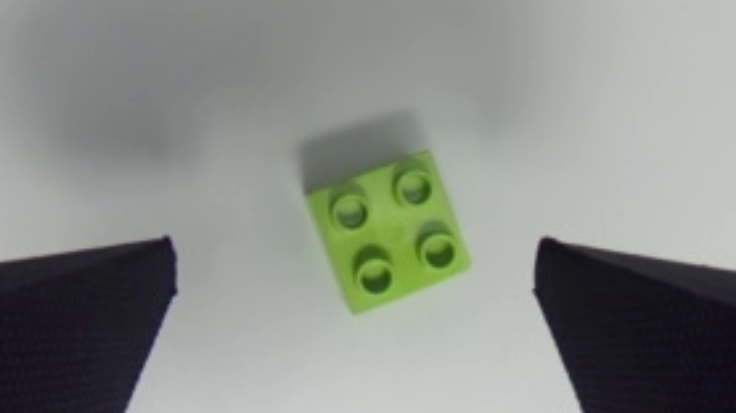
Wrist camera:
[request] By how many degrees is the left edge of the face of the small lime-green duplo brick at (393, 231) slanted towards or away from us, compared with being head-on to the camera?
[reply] towards by 12°
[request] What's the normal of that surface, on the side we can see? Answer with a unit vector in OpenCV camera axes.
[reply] x=0.18, y=-0.04, z=-0.98
